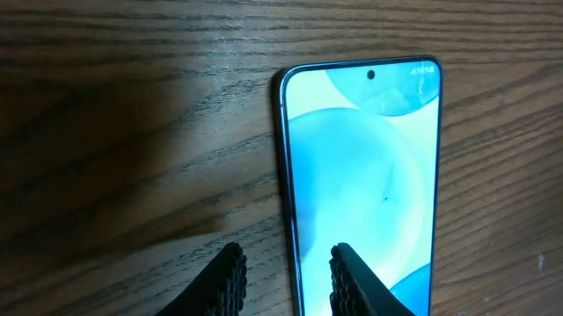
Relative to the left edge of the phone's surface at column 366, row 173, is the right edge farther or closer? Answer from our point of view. Farther.
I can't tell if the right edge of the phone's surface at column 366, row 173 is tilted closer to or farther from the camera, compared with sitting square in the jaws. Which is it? Farther from the camera.
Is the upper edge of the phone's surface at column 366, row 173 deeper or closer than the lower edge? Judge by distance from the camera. Closer.
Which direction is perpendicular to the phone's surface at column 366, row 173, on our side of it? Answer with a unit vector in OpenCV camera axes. (0.35, 0.20, -0.92)
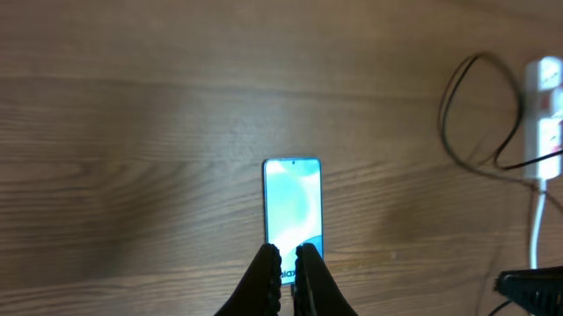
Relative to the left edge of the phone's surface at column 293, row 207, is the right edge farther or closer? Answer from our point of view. Farther.
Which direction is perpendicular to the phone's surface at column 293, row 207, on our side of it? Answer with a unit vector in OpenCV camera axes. (0.31, 0.02, -0.95)
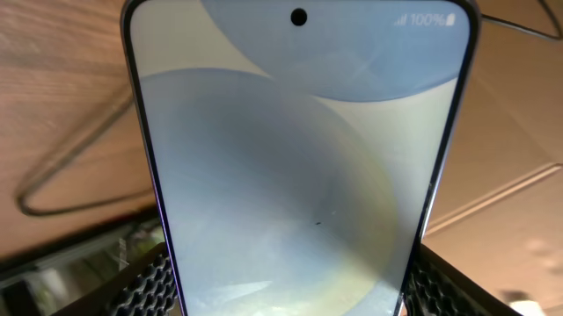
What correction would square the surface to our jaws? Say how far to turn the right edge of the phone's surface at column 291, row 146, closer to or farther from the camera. Turn it farther from the camera by 1 degree.
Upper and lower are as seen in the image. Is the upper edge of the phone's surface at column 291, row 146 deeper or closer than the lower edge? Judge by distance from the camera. Closer.
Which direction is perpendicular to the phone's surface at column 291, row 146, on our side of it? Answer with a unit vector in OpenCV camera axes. (-0.03, 0.43, -0.90)
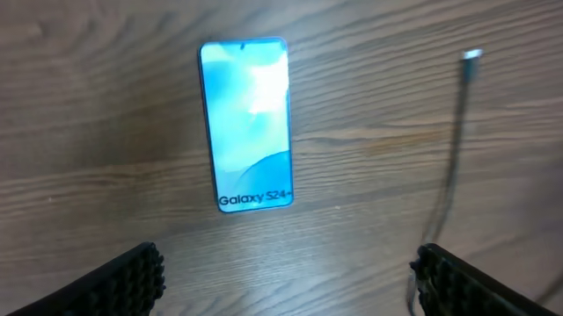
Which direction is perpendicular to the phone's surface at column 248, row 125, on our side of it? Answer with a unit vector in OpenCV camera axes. (0.15, 0.24, -0.96)
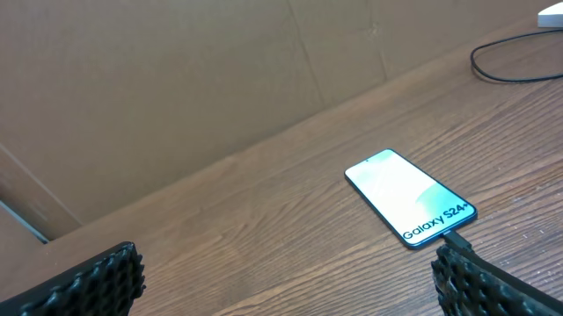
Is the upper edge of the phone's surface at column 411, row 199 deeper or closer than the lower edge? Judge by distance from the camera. Deeper.
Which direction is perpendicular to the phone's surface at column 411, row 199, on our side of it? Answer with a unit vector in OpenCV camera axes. (-0.41, -0.79, -0.47)
